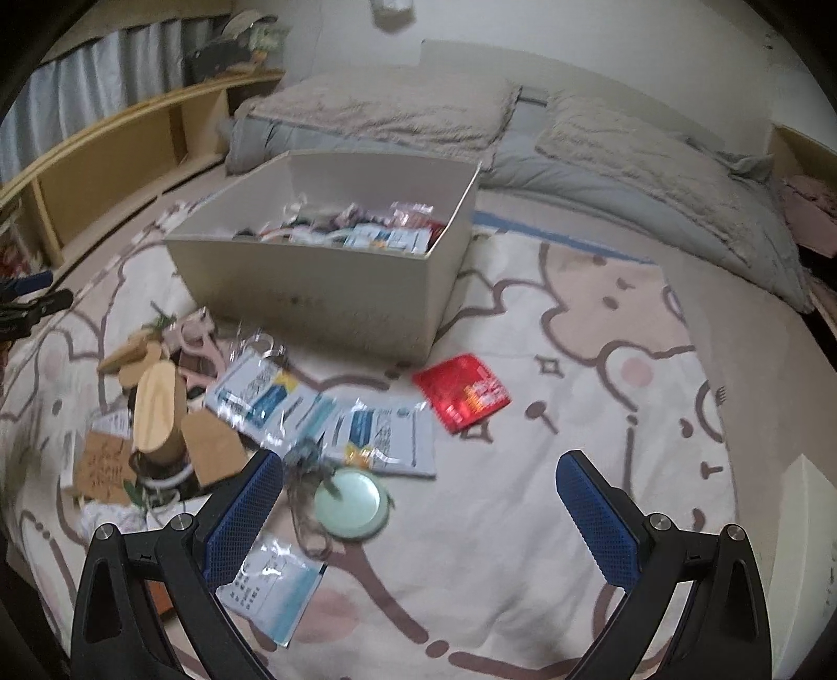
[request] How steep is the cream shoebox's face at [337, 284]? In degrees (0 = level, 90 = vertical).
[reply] 87 degrees
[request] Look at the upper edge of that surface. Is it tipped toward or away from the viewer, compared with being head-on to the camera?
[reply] toward
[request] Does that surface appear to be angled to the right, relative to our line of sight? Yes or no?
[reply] no
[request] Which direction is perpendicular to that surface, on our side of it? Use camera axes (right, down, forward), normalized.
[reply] [-0.27, 0.71, -0.65]
